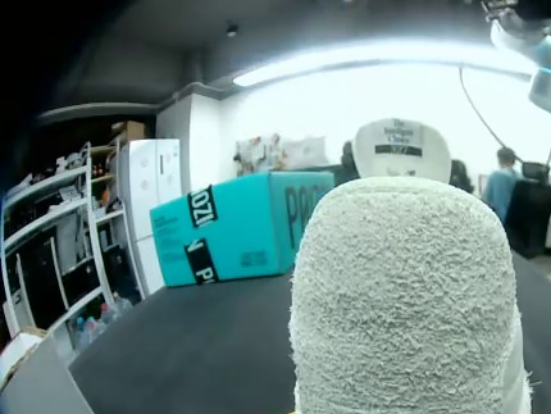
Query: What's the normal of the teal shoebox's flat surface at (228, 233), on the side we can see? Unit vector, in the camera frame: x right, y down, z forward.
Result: [-0.40, 0.11, -0.91]
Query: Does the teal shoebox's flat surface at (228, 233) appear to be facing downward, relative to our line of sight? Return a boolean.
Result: True
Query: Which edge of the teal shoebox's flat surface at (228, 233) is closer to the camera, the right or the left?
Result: Right.
